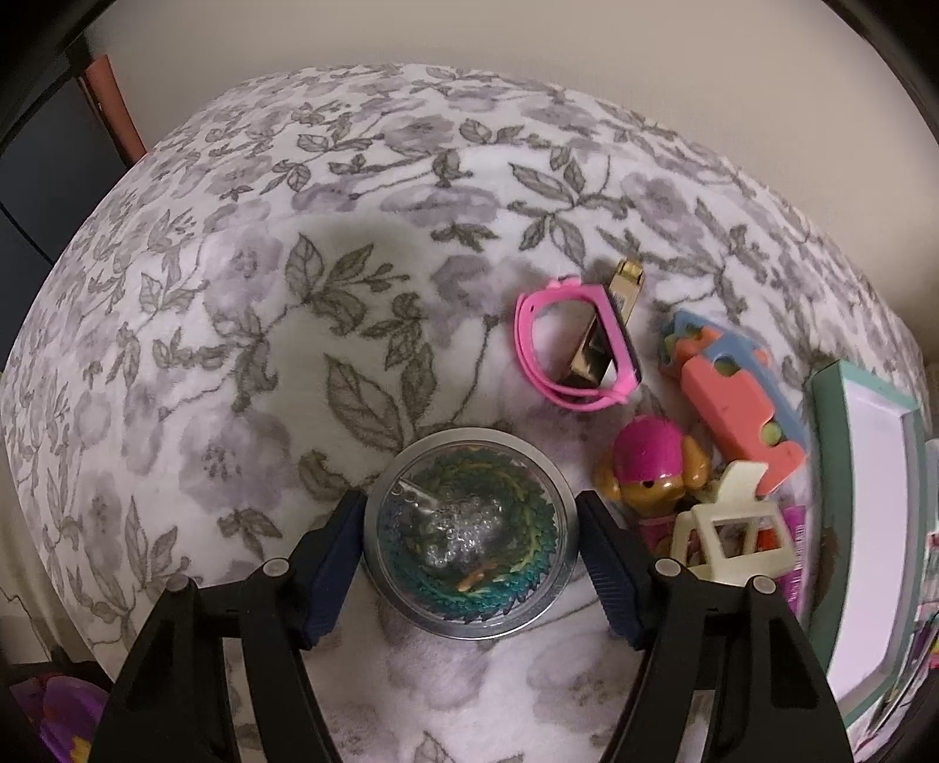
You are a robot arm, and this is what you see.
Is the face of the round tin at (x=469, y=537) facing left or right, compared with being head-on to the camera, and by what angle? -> Right by 7°
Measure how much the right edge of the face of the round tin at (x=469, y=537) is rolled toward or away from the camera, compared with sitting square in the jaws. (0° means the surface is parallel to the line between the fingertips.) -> Away by 6°
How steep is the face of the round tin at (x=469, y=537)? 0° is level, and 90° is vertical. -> 7°
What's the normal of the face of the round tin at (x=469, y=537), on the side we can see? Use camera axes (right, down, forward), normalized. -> [0.12, -0.42, -0.90]
